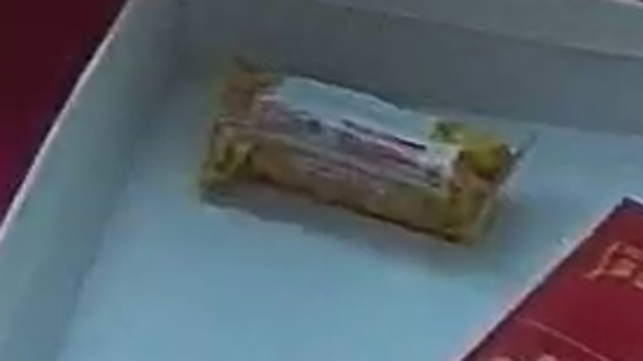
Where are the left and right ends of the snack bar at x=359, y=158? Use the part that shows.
x=210, y=117 and x=509, y=196
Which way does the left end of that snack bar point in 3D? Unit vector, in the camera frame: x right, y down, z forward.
(-0.91, -0.22, 0.35)
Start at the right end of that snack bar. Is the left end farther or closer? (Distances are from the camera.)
Farther
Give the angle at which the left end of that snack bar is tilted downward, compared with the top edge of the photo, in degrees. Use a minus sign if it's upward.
-15
